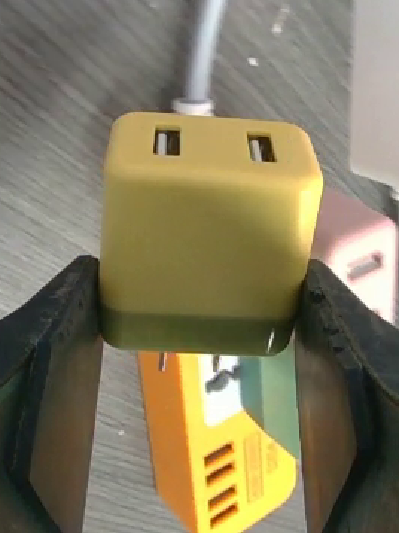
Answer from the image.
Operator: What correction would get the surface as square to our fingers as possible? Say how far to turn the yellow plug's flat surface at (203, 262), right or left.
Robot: 0°.
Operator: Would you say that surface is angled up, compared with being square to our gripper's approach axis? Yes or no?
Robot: Yes.
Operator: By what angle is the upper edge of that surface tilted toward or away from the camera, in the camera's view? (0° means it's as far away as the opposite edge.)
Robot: 36° toward the camera.
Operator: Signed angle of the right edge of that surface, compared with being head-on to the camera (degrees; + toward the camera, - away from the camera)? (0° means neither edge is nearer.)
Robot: 0
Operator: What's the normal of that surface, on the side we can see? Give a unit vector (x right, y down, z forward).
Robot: x=0.00, y=0.59, z=-0.81
